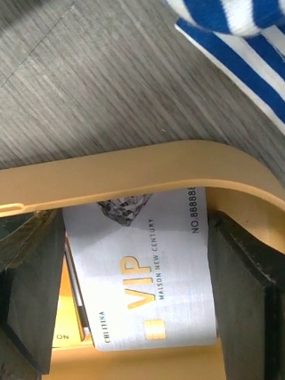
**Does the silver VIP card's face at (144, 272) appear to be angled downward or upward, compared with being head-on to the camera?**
down

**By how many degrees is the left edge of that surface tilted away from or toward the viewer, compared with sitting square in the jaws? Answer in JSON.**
{"direction": "away", "degrees": 3}

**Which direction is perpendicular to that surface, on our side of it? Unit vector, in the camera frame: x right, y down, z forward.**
(-0.06, 0.46, -0.88)

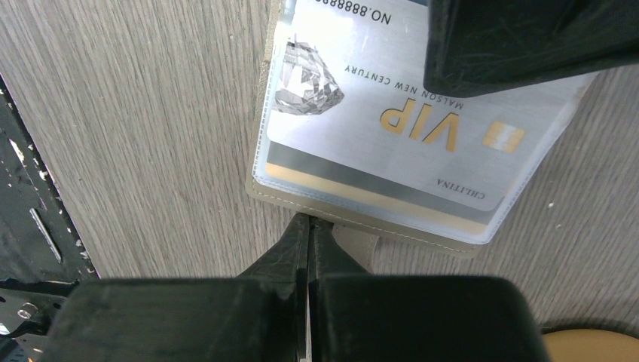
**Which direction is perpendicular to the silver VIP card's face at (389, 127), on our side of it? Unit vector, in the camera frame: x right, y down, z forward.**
(-0.14, 0.48, -0.87)

